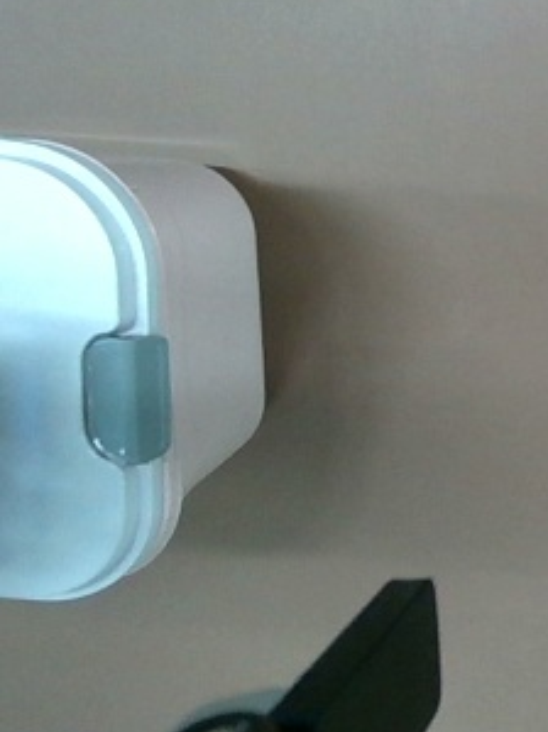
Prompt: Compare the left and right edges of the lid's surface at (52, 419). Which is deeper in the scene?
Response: The left edge

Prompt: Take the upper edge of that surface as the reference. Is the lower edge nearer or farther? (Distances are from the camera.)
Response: Farther

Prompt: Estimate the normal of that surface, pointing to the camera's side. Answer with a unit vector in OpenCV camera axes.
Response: (-0.45, 0.25, -0.86)

